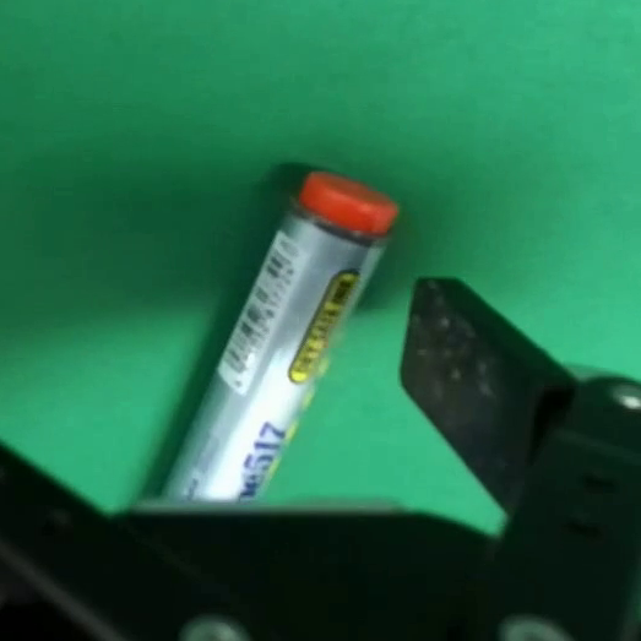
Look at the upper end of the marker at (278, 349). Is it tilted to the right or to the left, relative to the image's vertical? to the right
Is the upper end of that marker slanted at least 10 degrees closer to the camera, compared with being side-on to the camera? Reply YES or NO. YES
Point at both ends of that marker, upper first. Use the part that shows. (354, 181) and (201, 518)
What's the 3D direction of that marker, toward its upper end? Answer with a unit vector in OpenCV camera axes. [0.40, -0.86, -0.33]
